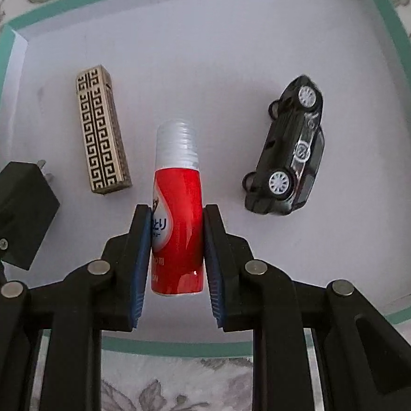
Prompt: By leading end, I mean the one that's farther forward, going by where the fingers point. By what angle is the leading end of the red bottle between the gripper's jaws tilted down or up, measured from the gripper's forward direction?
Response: Up by 51°.

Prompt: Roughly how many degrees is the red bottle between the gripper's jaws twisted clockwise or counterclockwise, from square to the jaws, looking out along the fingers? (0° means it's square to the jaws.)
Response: Counterclockwise by 2°.

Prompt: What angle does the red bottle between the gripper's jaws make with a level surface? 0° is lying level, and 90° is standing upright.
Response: 8°.

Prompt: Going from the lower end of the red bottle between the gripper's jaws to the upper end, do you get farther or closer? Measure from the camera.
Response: Farther.

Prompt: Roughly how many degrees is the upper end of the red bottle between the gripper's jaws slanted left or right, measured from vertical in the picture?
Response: Left by 2°.

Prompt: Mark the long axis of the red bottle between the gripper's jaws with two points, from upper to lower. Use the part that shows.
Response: (x=174, y=120) and (x=179, y=295)

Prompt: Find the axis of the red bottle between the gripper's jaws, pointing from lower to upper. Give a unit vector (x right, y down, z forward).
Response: (-0.06, -0.98, 0.18)

